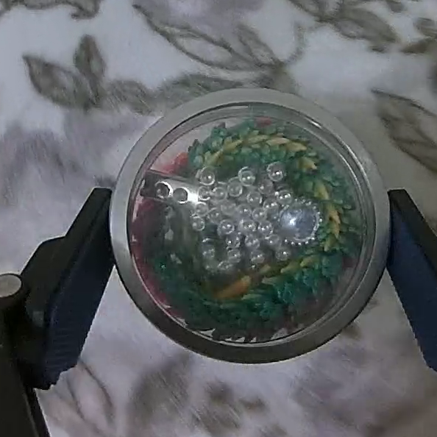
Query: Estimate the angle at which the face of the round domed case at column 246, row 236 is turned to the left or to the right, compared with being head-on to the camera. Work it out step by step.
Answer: Normal (right, down, forward): x=0.07, y=-0.03, z=-1.00
Result: To the right by 7 degrees.
